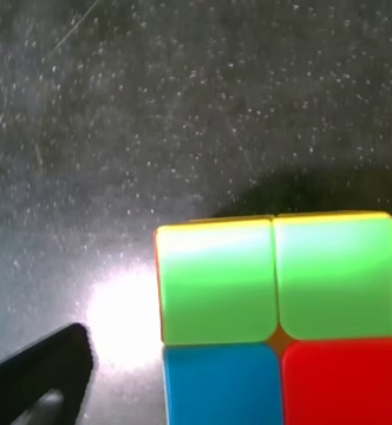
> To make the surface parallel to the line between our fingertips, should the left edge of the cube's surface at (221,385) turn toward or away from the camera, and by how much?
turn it toward the camera by 3 degrees
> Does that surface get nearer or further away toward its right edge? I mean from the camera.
nearer
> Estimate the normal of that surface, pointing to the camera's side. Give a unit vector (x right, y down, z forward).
(-0.22, -0.01, -0.97)
